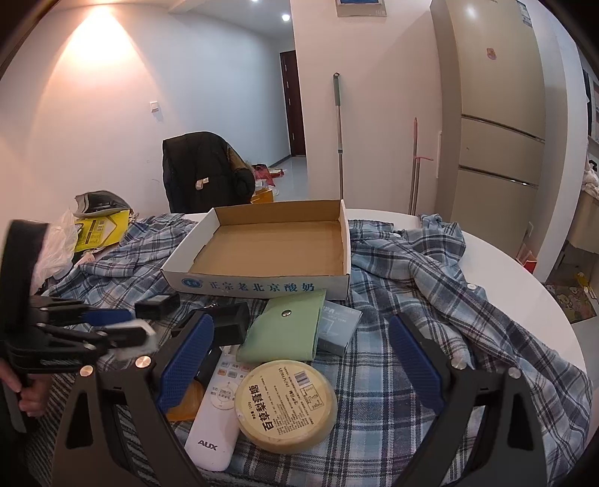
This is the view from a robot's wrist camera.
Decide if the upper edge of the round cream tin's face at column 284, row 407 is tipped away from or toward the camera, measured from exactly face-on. away
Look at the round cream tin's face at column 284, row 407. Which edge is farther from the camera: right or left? left
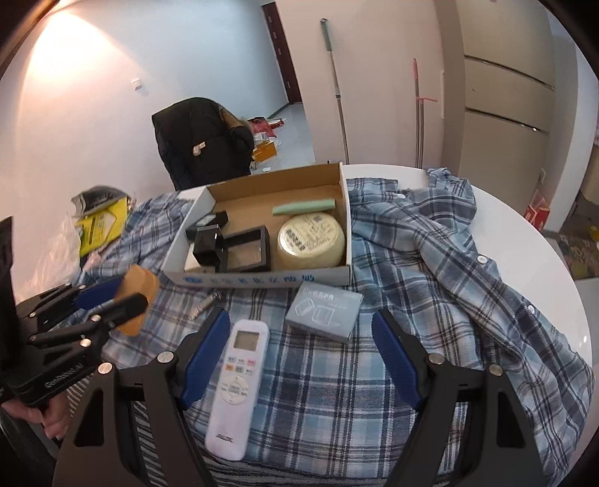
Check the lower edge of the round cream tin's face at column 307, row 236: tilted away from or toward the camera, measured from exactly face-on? toward
